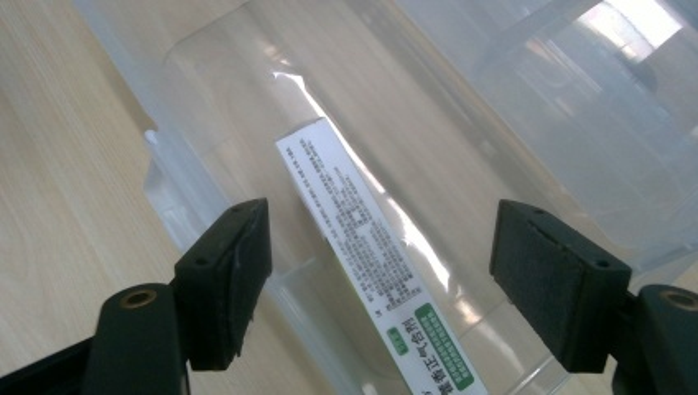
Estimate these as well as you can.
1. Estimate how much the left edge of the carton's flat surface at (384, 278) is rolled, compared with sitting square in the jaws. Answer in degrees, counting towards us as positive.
-3
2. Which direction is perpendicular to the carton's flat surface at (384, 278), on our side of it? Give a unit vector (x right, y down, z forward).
(-0.04, -0.21, -0.98)
